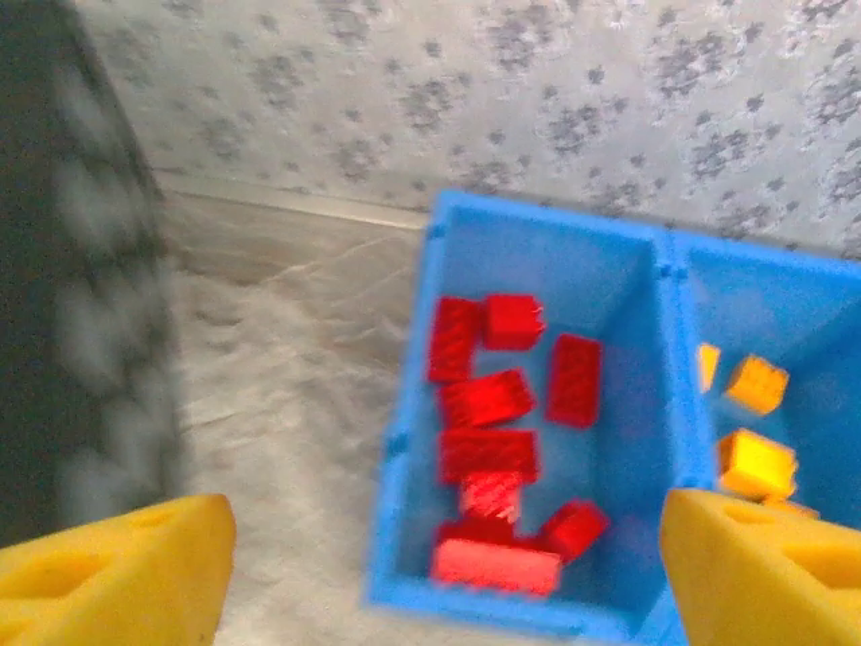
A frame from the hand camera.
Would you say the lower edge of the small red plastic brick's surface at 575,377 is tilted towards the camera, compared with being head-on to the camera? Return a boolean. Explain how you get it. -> Normal (right, down, forward): (0.02, -0.49, -0.87)
Result: True
